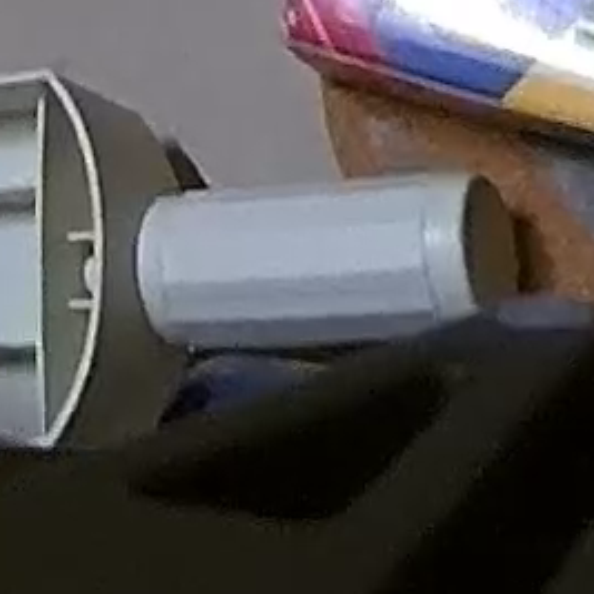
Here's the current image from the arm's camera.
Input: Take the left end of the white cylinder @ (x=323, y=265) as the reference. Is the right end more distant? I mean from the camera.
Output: Nope
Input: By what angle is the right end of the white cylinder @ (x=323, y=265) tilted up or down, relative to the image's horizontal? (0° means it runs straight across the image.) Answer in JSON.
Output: {"direction": "up", "degrees": 4}
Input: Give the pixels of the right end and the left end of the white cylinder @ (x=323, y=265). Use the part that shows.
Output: (x=511, y=250) and (x=137, y=276)
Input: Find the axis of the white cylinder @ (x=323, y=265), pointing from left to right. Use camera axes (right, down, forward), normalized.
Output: [0.88, -0.08, -0.46]
